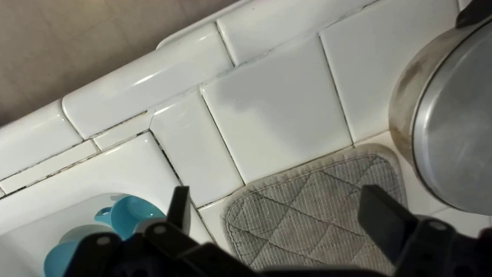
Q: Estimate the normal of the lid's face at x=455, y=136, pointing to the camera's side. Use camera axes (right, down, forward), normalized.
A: (0.03, 0.29, -0.96)
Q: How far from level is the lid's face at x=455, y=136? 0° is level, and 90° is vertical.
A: 5°.
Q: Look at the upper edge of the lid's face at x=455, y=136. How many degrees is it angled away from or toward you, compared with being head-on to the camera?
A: 21° toward.
